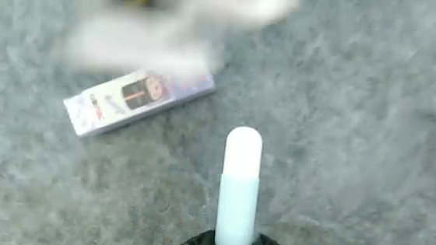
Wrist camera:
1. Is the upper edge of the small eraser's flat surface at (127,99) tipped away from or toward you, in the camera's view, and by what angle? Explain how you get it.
Normal (right, down, forward): (0.01, -0.09, -1.00)
Result: Away from me by 8°
